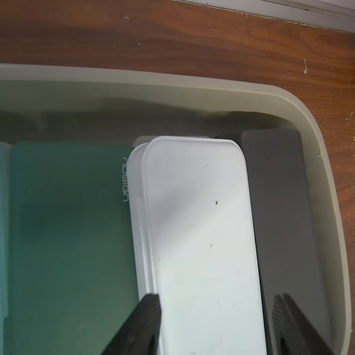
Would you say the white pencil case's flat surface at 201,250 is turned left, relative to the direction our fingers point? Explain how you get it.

Normal (right, down, forward): (0.34, -0.07, -0.94)
Fingers: (0.15, -0.50, 0.85)
Result: No

